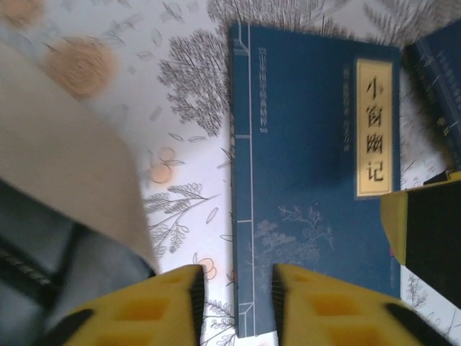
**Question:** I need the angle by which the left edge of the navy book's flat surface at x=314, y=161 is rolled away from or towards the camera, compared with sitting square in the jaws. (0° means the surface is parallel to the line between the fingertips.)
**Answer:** 18° towards

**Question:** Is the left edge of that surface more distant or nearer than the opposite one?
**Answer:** Nearer

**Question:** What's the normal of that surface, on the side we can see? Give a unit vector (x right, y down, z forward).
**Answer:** x=0.28, y=0.01, z=-0.96

